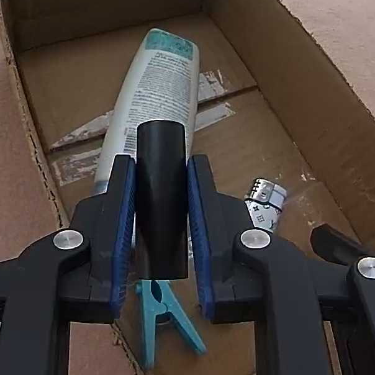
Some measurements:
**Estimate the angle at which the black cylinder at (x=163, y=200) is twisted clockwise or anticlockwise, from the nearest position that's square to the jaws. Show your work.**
Ends: upper (x=160, y=120); lower (x=165, y=280)
Axis, lower to upper (right, down, forward): [-0.05, -0.99, 0.10]
Fingers: [-0.07, -0.55, 0.83]
Result: anticlockwise by 3 degrees

